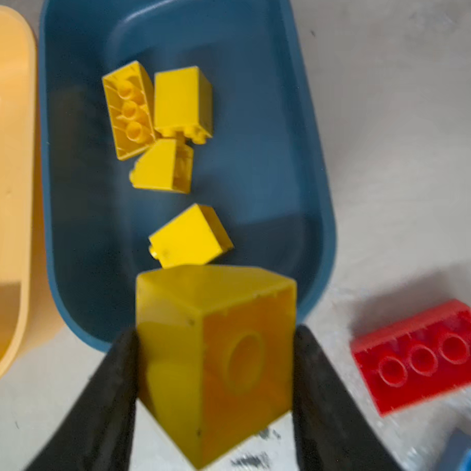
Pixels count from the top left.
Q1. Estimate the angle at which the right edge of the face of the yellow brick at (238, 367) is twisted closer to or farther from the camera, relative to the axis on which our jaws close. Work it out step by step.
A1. Normal (right, down, forward): [0.62, 0.17, -0.77]
Line between the fingertips: [1.00, -0.01, 0.07]
Result: farther by 34 degrees

